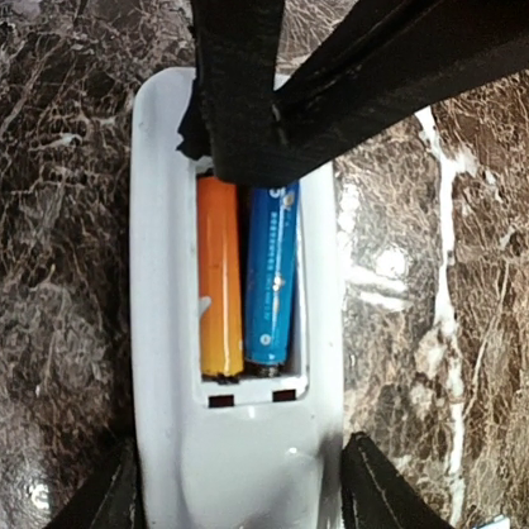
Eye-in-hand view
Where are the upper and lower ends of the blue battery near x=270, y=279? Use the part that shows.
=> x=274, y=182 and x=265, y=375
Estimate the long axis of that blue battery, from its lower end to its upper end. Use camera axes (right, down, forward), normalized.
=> x=0.05, y=-1.00, z=0.05
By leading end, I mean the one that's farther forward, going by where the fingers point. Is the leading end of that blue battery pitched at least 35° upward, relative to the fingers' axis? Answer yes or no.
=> yes
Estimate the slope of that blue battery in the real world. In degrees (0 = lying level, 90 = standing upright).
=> 4°
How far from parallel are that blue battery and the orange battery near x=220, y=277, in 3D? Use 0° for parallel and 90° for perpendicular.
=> 6°
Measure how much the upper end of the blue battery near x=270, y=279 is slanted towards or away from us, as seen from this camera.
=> 1° away from us
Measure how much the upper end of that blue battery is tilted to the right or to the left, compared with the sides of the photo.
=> 3° to the right
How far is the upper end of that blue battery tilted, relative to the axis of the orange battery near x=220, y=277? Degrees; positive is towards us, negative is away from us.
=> 3
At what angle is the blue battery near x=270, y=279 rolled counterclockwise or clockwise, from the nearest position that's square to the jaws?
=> 5° clockwise
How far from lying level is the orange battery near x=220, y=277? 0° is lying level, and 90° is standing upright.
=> 0°
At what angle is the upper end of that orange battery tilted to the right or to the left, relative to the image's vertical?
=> 2° to the left
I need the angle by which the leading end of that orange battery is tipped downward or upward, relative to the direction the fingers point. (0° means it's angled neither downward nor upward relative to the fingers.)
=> 55° upward
